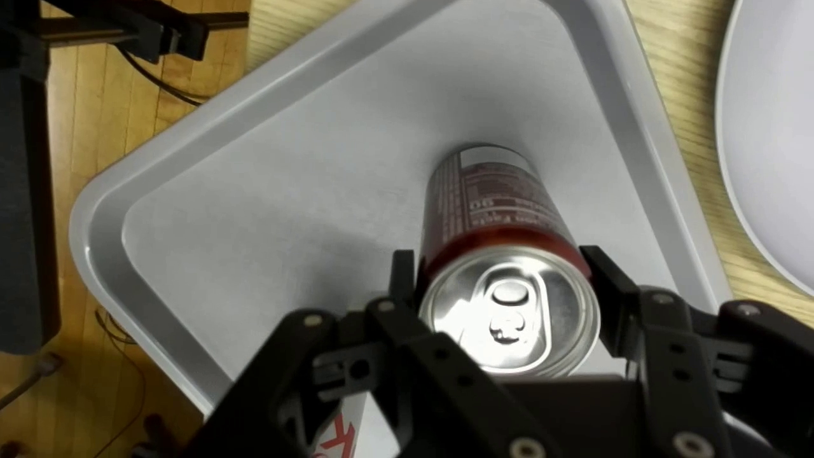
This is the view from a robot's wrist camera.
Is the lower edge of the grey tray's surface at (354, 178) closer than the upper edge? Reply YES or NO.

NO

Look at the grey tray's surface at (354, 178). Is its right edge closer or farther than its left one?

Closer

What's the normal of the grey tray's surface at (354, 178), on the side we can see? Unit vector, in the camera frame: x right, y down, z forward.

x=-0.11, y=0.42, z=-0.90

